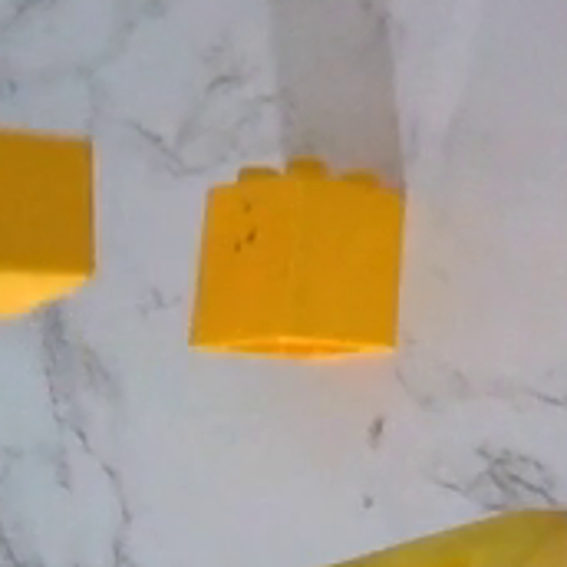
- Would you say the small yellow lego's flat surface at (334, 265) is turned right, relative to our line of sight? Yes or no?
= yes
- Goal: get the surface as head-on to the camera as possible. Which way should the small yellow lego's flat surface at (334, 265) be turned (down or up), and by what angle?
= turn it down by 3°
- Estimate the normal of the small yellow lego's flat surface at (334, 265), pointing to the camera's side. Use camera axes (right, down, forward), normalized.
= [0.60, -0.03, -0.80]
